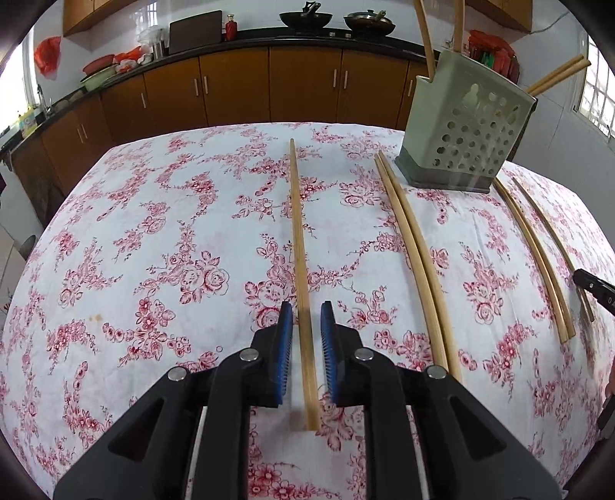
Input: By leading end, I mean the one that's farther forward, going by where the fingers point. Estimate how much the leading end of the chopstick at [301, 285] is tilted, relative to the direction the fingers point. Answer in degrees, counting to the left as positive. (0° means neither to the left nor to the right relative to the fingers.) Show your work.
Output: Ends: upper [291, 138]; lower [313, 431]
Axis, lower to upper (right, down, forward): (-0.08, -0.79, 0.61)
Fingers: (-0.01, -0.26, 0.96)
Result: 5
